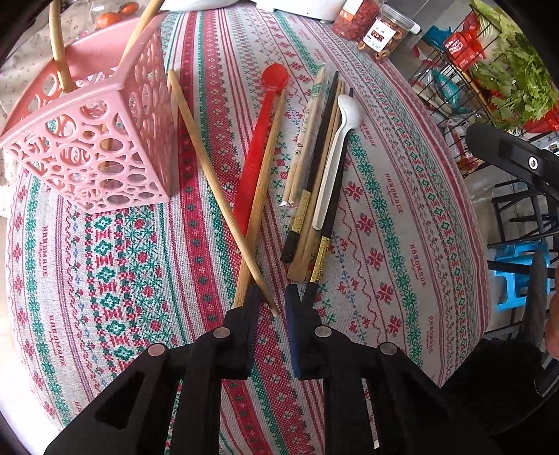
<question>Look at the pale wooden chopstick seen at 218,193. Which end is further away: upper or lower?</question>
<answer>The upper end.</answer>
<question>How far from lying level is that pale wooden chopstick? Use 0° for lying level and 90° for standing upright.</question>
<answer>1 degree.</answer>
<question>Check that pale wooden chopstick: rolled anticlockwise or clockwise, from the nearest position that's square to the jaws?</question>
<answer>Anticlockwise.</answer>
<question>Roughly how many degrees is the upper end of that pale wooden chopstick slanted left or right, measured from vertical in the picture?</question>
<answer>Left by 24 degrees.</answer>
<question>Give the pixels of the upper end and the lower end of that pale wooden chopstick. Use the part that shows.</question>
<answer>170,69 and 277,316</answer>
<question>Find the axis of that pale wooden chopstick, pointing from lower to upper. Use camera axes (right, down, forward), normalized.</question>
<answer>[-0.44, -0.89, 0.11]</answer>
